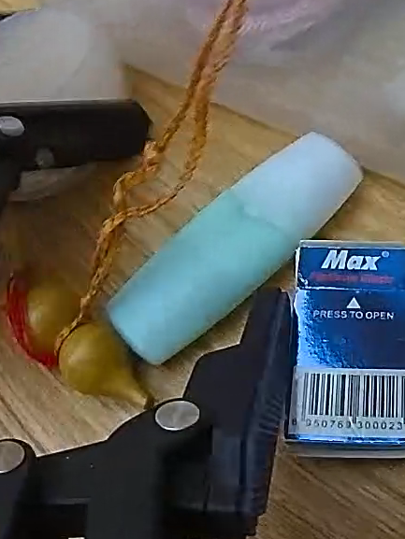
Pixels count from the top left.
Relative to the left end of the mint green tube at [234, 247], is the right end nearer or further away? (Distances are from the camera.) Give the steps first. Ends: right [343, 148]; left [126, 346]
Axis, left to right (right, down, forward): x=0.74, y=-0.67, z=0.11
Result: further away
